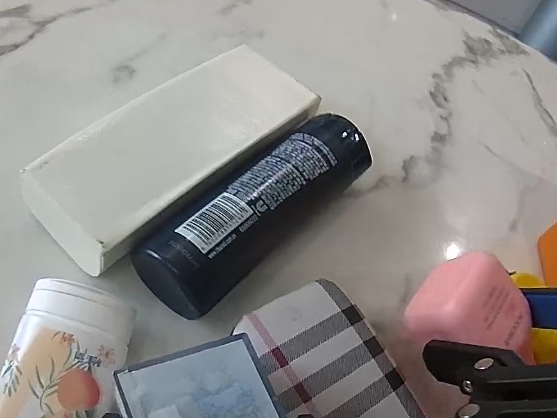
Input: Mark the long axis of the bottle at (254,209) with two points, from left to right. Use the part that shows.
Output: (154,295) and (355,126)
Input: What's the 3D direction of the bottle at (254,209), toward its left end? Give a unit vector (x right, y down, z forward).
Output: [-0.60, 0.53, -0.60]
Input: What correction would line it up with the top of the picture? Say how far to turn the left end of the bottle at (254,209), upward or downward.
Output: Turn it upward by 40 deg.
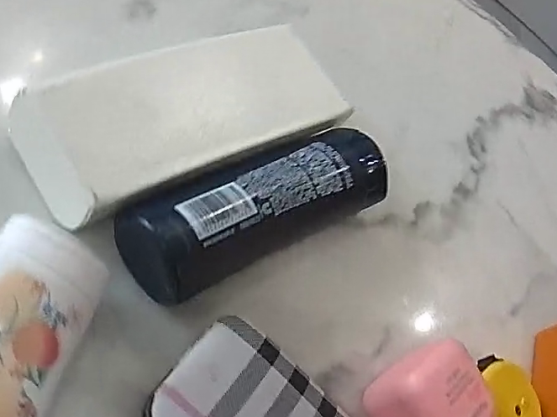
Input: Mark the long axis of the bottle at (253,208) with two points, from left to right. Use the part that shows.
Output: (127,268) and (380,152)
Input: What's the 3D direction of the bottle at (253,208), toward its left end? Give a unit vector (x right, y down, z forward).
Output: [-0.68, 0.33, -0.66]
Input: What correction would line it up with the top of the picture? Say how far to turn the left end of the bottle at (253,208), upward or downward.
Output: Turn it upward by 25 deg.
